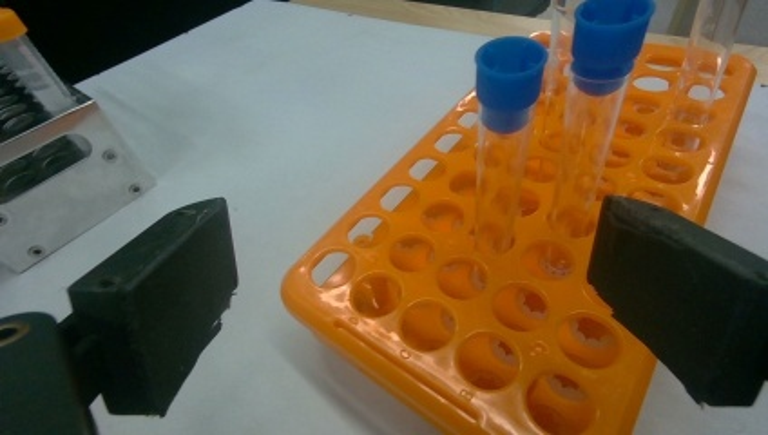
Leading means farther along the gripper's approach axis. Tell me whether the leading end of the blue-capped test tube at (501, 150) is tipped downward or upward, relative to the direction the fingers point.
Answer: down
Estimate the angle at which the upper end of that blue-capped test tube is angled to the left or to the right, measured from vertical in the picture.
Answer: 5° right
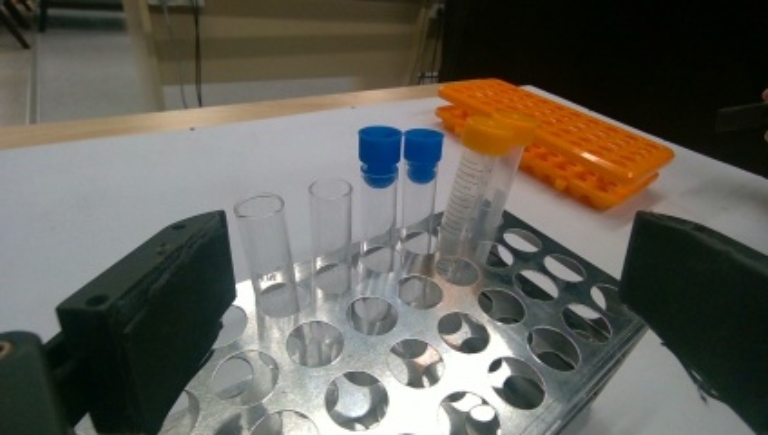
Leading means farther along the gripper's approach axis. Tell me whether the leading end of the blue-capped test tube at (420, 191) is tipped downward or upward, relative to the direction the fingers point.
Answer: down
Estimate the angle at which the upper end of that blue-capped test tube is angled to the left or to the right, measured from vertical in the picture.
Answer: 2° right
